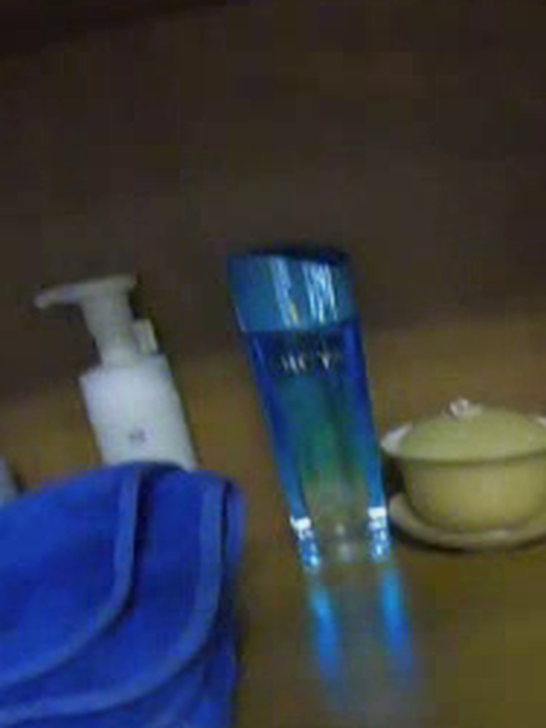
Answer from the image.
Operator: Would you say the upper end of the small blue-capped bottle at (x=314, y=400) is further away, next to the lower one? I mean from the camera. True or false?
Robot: False.
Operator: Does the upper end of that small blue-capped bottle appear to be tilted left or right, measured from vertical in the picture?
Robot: Left.
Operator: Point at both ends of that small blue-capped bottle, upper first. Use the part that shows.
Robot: (x=278, y=245) and (x=349, y=560)
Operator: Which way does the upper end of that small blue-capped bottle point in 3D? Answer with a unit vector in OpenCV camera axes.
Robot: (-0.20, -0.95, -0.22)
